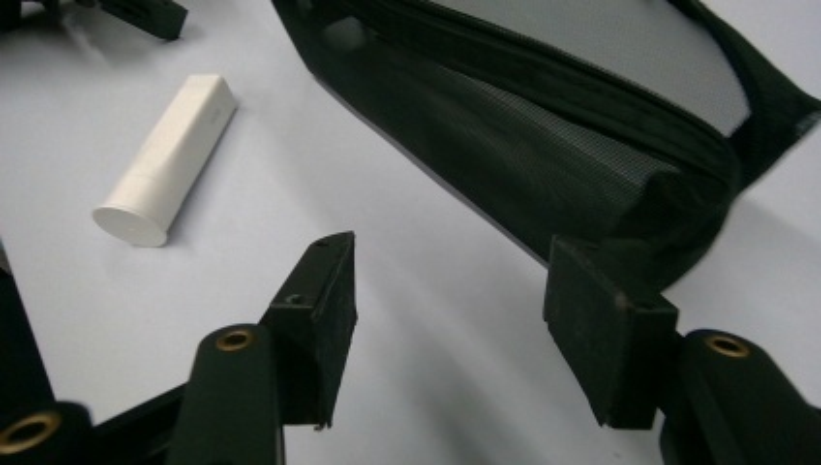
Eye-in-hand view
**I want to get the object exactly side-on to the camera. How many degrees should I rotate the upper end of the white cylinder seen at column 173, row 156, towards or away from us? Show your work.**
Ends: upper column 221, row 77; lower column 124, row 239
Axis, lower to upper (right, down, forward): x=0.11, y=-0.82, z=0.56
Result: turn it 35° towards us

